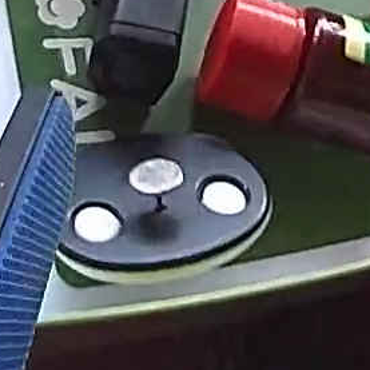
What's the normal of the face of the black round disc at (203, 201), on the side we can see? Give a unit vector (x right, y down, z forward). x=0.18, y=-0.61, z=-0.77
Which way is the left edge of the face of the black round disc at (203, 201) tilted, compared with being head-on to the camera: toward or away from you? Toward
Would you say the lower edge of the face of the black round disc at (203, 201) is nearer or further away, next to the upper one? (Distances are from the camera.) Nearer
